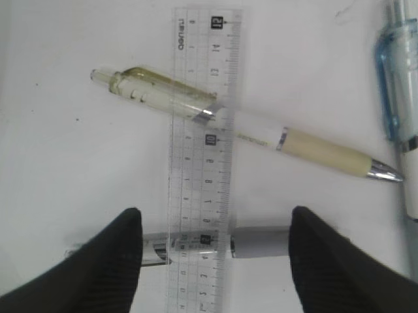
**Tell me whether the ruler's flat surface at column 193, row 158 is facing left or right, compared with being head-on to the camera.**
left

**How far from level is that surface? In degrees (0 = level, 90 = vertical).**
0°

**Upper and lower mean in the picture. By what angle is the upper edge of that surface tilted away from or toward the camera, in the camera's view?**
15° toward

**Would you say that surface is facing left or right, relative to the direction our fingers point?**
left

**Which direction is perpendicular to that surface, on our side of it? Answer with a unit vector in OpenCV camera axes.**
[-0.19, 0.25, -0.95]

